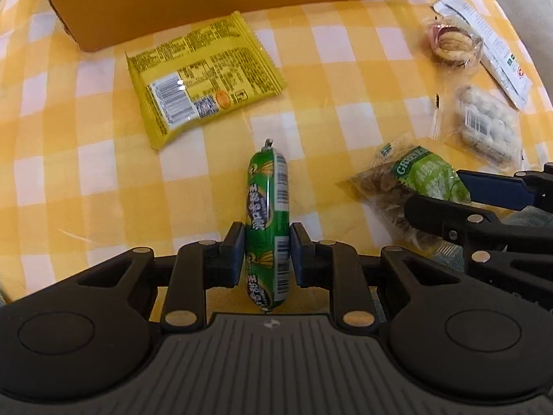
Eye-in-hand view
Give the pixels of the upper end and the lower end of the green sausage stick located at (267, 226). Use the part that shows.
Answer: (267, 139) and (266, 312)
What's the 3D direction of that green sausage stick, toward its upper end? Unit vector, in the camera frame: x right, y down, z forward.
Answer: x=0.00, y=-1.00, z=0.08
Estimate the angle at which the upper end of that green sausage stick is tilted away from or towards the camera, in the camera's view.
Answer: away by 1°
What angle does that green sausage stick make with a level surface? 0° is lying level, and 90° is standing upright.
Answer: 0°
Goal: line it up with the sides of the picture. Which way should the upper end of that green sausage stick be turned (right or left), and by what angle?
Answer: 0°
